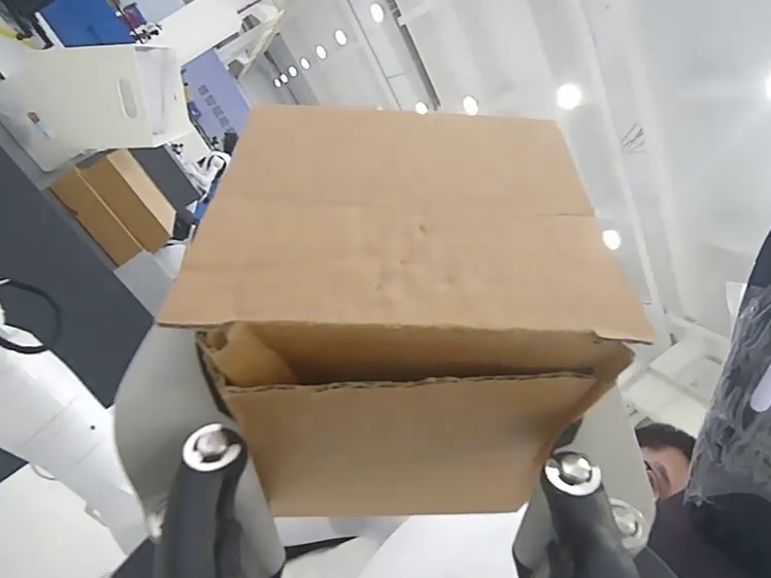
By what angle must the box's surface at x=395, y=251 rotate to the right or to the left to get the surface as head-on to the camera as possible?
turn it 4 deg left
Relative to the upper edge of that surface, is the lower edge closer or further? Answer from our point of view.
closer
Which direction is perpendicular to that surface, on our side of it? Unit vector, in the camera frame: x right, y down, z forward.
x=0.03, y=-0.70, z=-0.72
